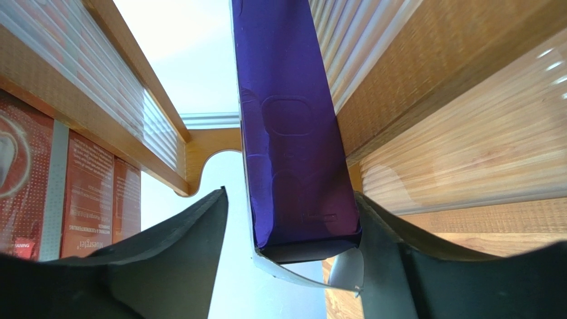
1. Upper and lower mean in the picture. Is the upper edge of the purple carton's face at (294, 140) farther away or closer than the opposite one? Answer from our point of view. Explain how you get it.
Normal (right, down, forward): [0.08, -0.42, -0.90]
Result: Farther away
